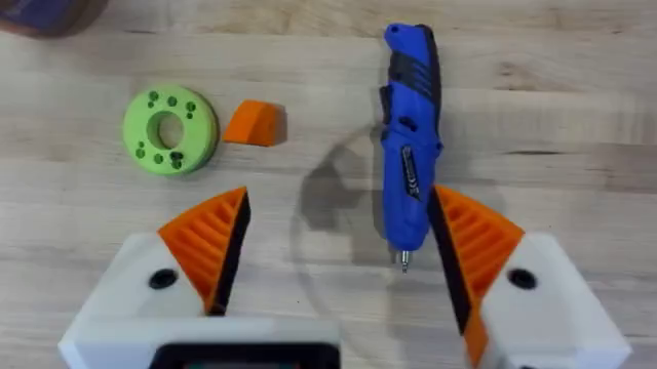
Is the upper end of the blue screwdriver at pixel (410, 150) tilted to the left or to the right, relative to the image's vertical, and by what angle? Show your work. Ends: upper (414, 22); lower (406, 272)
Result: 2° right
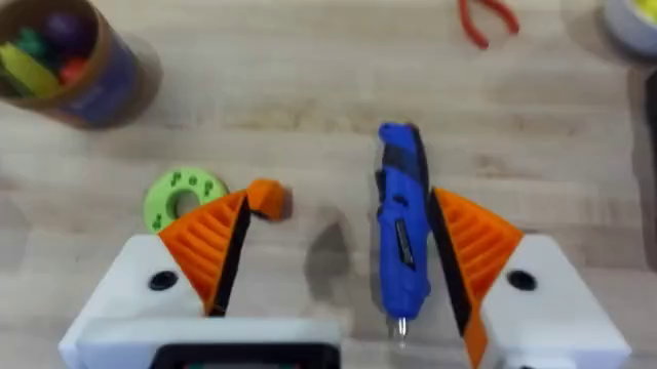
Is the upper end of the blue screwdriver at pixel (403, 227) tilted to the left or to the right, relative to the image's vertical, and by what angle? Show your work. Ends: upper (404, 122); lower (402, 338)
Result: 0°
